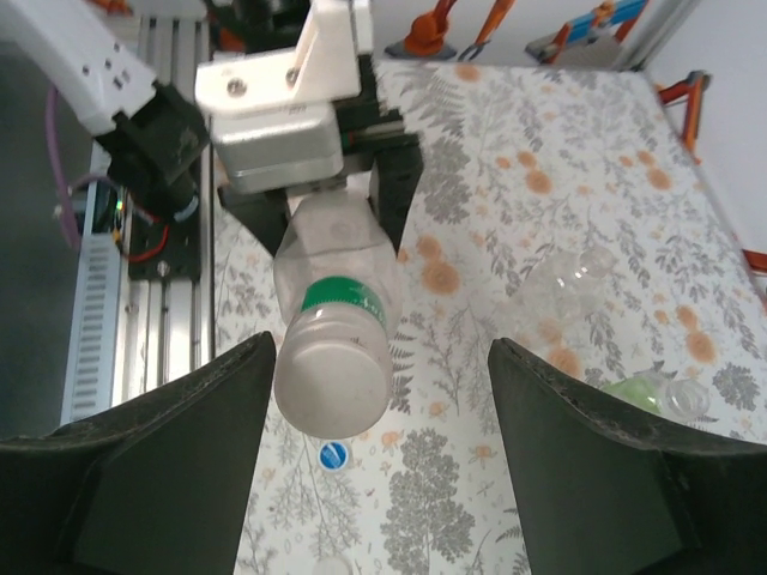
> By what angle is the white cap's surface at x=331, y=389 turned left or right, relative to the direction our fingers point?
right by 4°
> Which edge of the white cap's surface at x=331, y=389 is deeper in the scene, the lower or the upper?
lower
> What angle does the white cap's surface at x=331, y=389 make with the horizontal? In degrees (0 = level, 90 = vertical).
46°
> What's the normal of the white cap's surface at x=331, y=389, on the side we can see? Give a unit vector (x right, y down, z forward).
(0.05, 0.34, -0.94)
